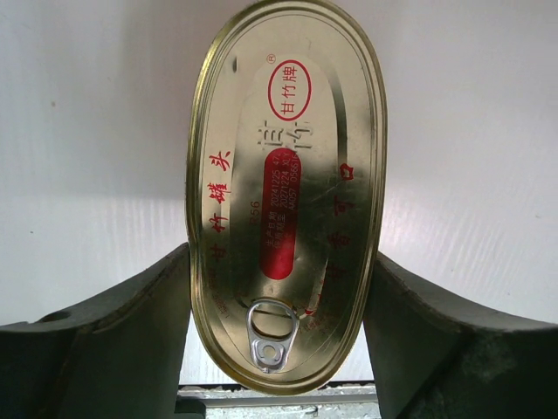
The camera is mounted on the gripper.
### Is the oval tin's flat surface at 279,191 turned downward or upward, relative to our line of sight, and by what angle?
down by 7 degrees

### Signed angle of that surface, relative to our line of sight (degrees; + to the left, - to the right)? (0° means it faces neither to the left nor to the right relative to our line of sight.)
11

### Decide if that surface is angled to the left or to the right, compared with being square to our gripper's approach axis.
left

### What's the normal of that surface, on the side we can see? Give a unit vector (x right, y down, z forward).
[-0.19, 0.17, -0.97]

